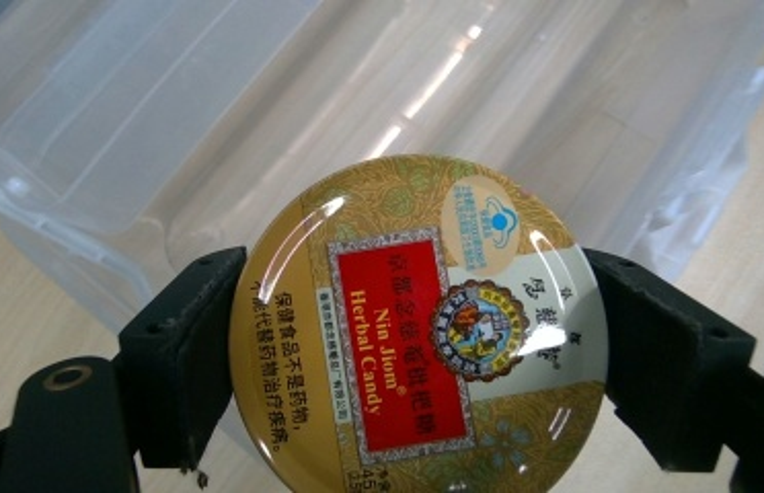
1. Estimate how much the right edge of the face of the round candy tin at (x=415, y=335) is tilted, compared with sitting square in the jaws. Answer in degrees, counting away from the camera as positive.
0
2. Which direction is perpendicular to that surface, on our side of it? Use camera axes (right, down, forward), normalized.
x=0.02, y=-0.10, z=-0.99
